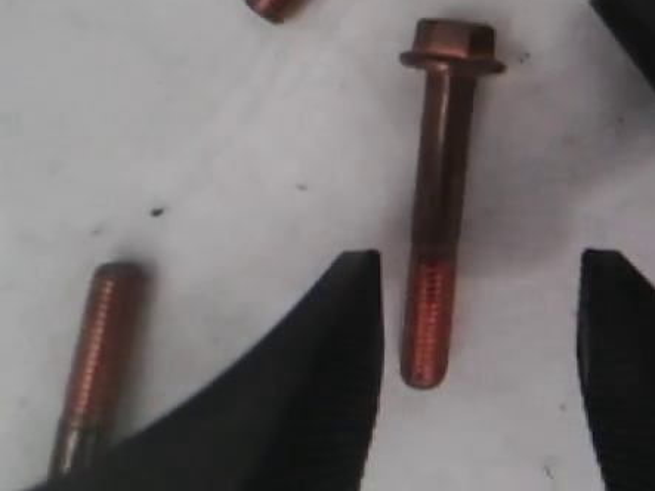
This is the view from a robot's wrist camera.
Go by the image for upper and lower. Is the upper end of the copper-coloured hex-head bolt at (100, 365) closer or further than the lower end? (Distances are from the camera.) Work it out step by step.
Ends: upper (127, 261); lower (71, 478)
Axis, lower to upper (right, down, forward): x=0.22, y=-0.96, z=-0.18
Result: Closer
